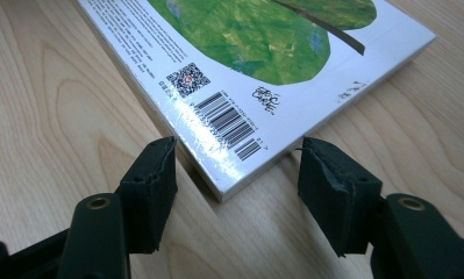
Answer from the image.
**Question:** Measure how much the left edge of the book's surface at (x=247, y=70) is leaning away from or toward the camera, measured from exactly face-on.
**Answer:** 5 degrees toward

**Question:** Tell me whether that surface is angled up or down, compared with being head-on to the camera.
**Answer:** up

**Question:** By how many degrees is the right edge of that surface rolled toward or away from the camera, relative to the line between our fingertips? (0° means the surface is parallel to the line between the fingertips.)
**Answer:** 2 degrees toward

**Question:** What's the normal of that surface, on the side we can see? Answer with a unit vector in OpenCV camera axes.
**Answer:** [0.02, -0.40, -0.92]

